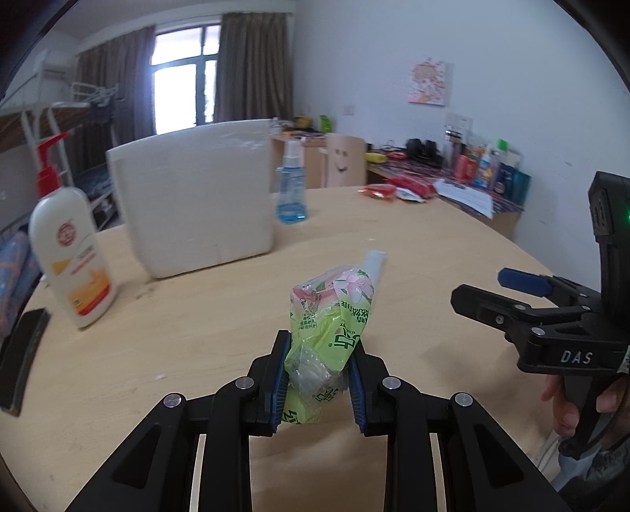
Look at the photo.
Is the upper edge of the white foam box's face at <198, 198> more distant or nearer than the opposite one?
Nearer.
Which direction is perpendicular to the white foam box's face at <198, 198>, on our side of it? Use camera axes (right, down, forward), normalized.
[0.45, 0.50, -0.74]
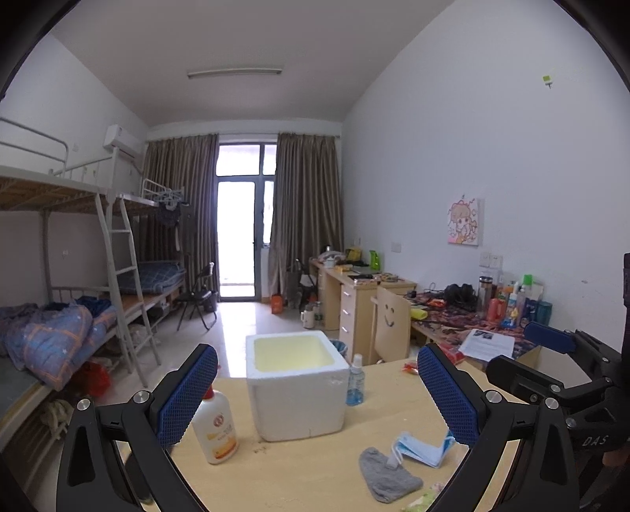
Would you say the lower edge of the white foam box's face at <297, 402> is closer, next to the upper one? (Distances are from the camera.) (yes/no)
No.
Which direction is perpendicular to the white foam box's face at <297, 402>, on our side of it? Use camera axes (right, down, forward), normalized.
[0.27, 0.09, -0.96]
